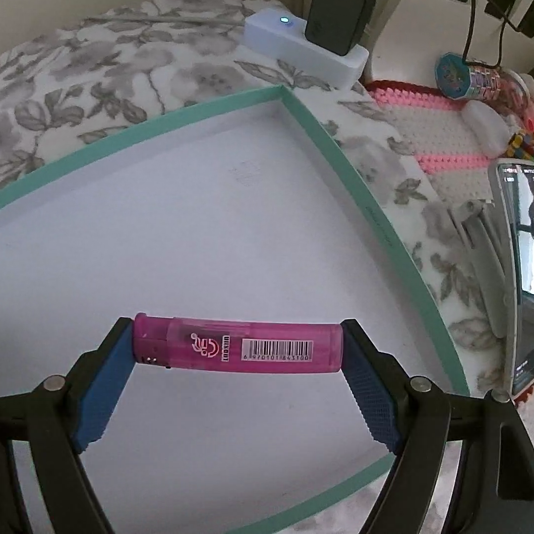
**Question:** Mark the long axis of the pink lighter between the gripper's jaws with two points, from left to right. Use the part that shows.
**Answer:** (131, 339) and (342, 348)

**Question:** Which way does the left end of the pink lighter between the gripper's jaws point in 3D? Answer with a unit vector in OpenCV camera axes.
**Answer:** (-1.00, -0.01, 0.01)

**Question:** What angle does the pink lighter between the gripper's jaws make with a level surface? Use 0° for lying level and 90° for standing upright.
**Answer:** 8 degrees

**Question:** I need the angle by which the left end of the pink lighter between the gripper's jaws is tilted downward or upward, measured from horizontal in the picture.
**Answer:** 2 degrees up

